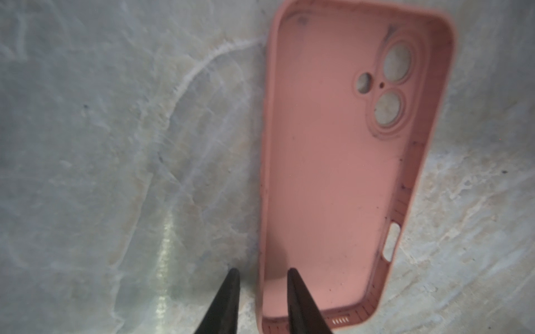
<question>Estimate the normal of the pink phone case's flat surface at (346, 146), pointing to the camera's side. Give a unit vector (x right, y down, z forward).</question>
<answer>[0.21, 0.27, -0.94]</answer>
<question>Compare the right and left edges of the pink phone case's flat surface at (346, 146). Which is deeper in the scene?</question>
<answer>right</answer>
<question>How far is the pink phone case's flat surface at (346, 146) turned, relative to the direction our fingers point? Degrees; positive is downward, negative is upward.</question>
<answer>-9</answer>
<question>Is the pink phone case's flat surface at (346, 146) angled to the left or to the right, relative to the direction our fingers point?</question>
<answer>right</answer>
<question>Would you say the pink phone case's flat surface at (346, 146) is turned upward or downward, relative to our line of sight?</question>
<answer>down</answer>
